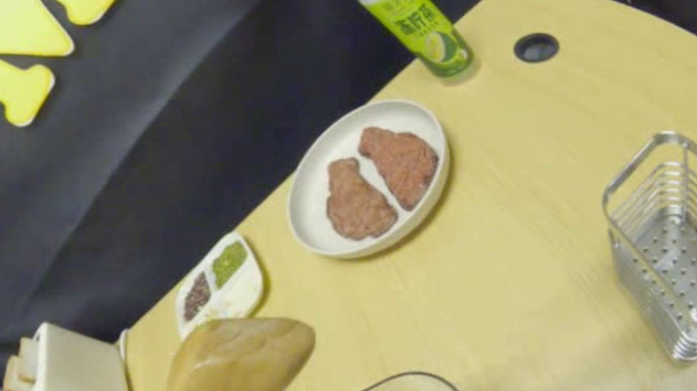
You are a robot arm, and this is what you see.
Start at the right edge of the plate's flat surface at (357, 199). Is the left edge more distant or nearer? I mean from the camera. More distant
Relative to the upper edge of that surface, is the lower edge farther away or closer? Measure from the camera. Closer
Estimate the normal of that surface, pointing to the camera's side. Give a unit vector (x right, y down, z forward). (-0.62, -0.46, -0.64)
